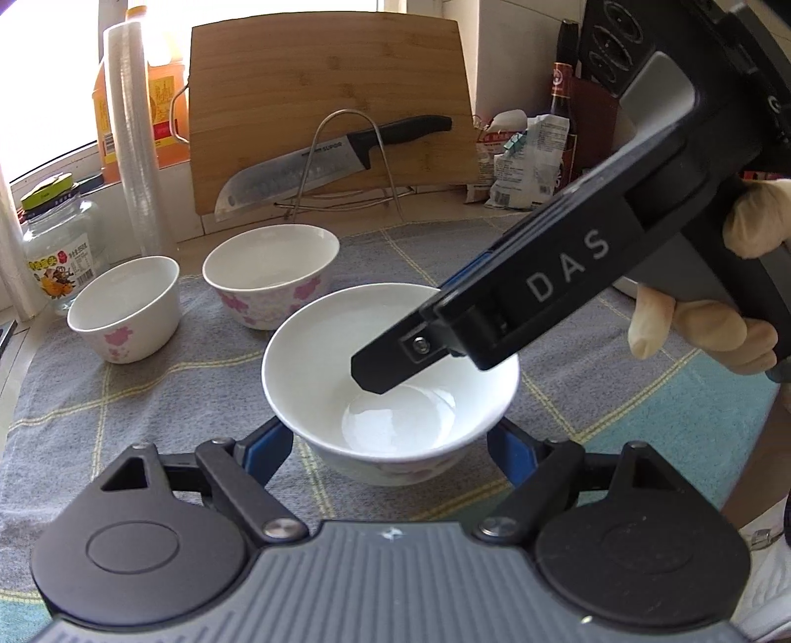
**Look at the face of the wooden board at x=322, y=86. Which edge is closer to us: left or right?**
Left.

